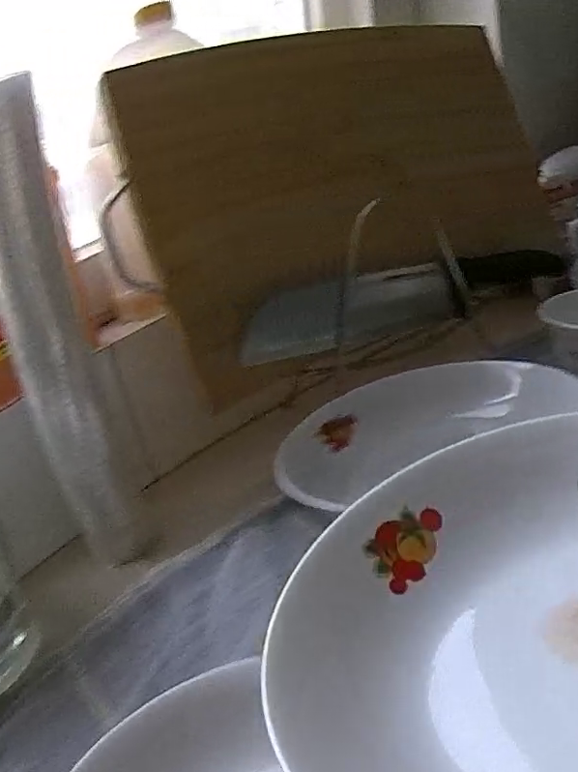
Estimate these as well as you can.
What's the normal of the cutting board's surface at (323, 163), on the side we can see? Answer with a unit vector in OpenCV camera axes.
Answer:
(0.42, -0.19, -0.89)
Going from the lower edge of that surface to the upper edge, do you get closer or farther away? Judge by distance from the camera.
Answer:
Farther away.
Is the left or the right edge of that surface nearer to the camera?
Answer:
Left.
